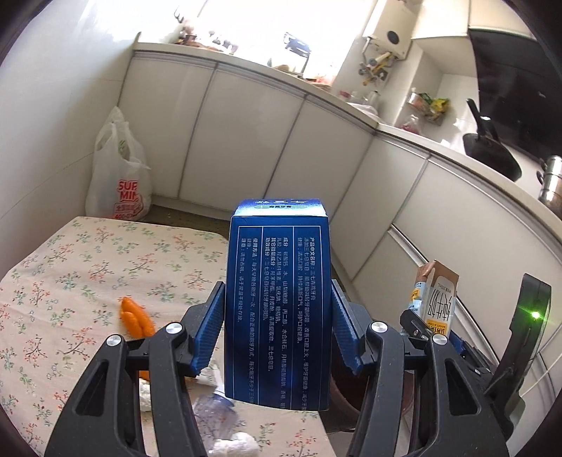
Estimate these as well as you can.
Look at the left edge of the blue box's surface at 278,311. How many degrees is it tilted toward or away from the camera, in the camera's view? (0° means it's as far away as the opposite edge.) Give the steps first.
Normal (right, down, forward): x=-0.11, y=-0.36, z=-0.93
Result: away by 7°
